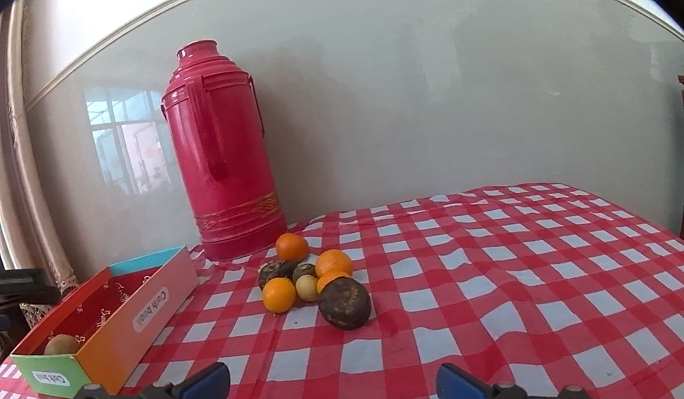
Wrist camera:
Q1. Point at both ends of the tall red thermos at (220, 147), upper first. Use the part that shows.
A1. (200, 40) and (246, 255)

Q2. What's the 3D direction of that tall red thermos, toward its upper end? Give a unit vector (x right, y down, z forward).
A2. x=-0.15, y=-0.97, z=-0.19

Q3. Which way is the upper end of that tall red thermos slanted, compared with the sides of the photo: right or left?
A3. Left.

